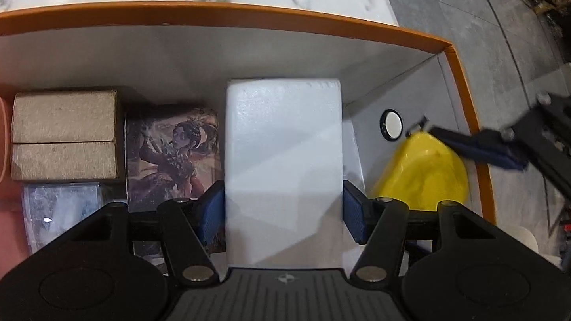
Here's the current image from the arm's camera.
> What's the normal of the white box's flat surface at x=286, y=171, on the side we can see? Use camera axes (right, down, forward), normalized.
[0.06, -0.22, -0.97]
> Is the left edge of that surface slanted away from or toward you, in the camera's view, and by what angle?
toward me by 3°
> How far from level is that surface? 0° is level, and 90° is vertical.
20°
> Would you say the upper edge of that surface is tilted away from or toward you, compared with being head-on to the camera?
away from me
